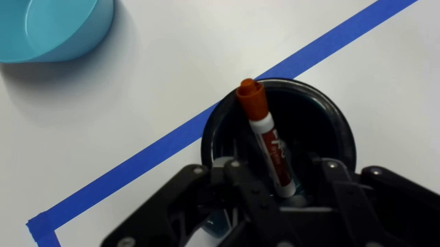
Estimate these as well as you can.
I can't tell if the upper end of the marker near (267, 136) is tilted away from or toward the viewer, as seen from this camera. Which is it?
Toward the viewer
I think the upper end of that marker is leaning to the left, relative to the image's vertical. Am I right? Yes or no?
Yes
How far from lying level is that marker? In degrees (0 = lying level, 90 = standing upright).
45 deg
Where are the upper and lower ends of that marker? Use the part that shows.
(246, 78) and (288, 197)
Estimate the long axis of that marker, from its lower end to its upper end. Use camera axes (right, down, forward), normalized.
x=-0.36, y=-0.76, z=-0.54
